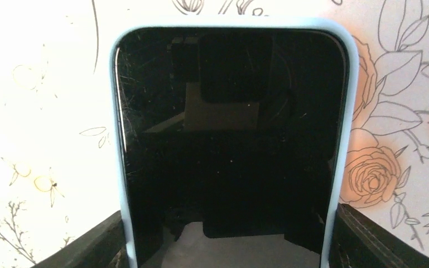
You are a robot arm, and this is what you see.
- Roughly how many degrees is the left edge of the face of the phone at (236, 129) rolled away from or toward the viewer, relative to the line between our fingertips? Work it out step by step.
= Normal (right, down, forward): (-0.02, 0.23, -0.97)
Line between the fingertips: (1.00, -0.01, -0.09)
Result: Toward by 3 degrees
